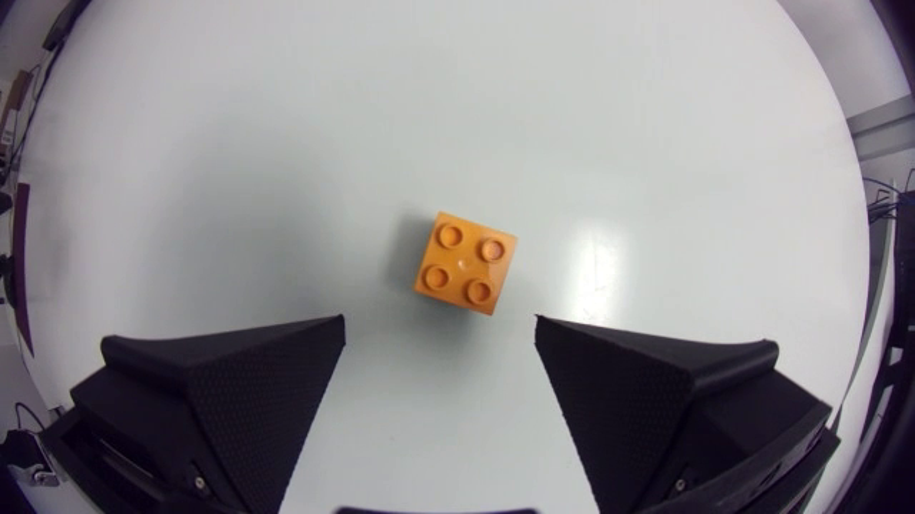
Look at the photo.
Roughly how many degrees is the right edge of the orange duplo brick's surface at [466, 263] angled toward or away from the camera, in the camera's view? away from the camera by 2 deg
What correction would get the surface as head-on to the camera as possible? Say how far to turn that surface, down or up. turn it up by 2 deg
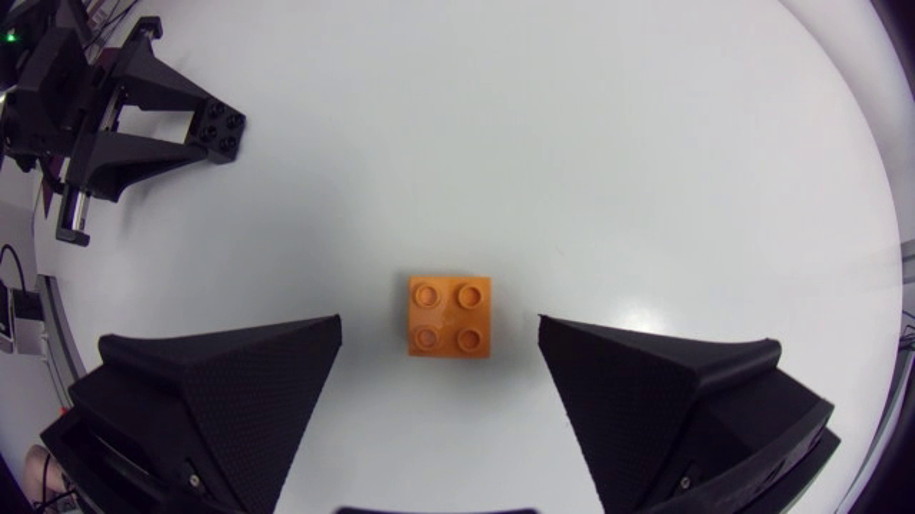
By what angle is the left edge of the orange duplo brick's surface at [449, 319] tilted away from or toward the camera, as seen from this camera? away from the camera by 5 deg
